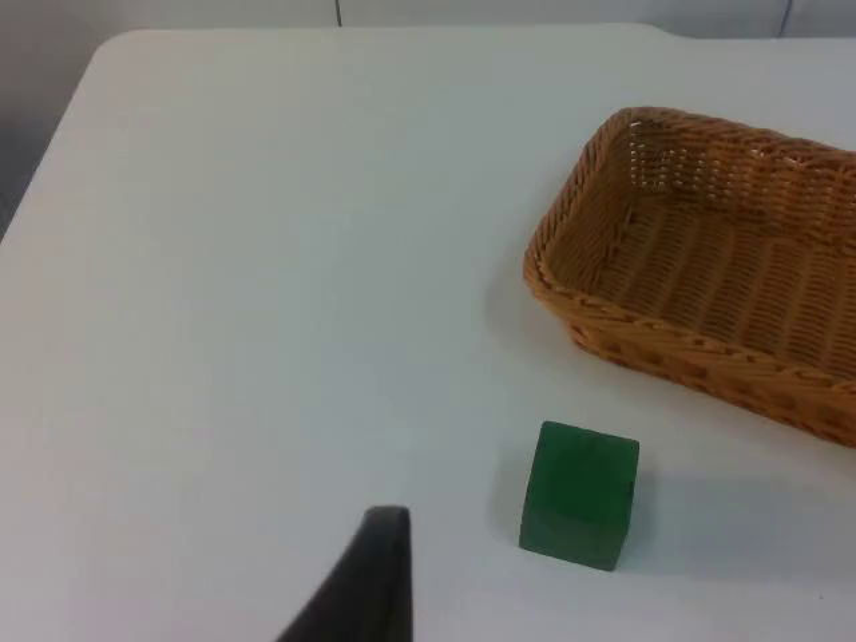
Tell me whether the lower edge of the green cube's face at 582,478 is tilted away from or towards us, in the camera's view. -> towards us
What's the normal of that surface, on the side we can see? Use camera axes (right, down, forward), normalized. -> (-0.09, -0.66, -0.75)
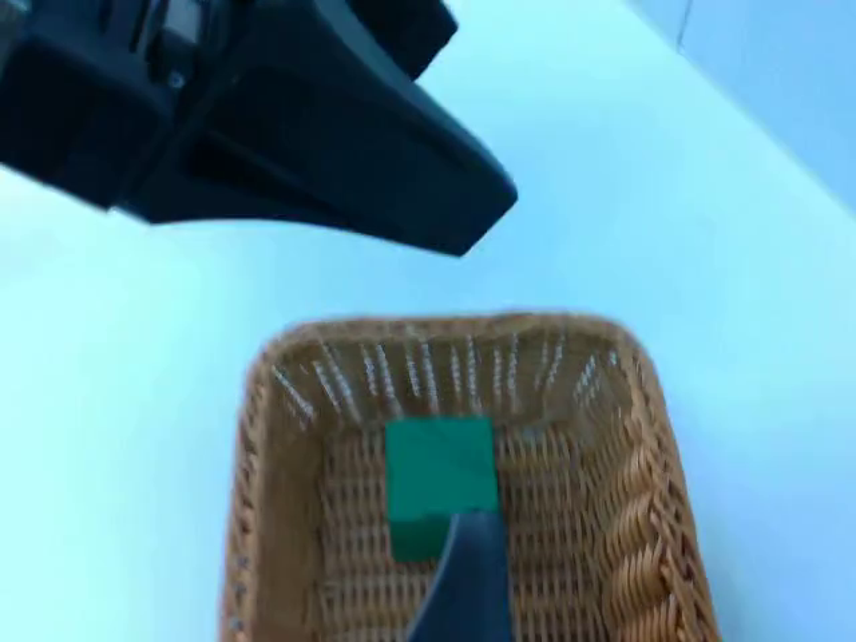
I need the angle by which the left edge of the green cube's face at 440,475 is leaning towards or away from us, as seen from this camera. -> towards us by 2 deg
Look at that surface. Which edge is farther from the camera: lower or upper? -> the upper edge
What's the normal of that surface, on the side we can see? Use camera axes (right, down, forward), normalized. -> (0.01, -0.55, -0.83)
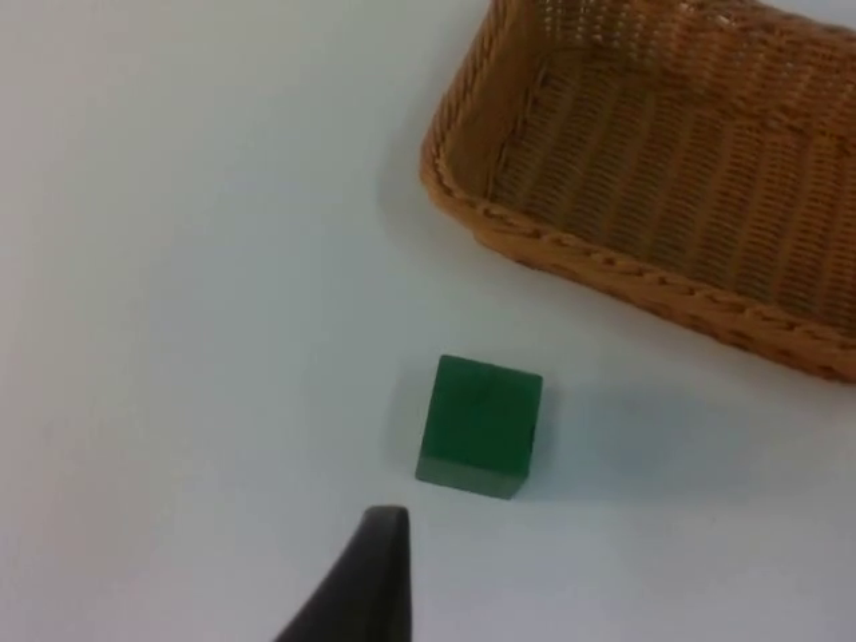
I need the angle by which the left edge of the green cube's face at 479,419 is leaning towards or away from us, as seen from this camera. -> towards us by 4 deg
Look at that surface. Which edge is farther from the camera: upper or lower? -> the upper edge
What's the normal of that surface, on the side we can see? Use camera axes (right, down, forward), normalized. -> (0.00, -0.43, -0.90)
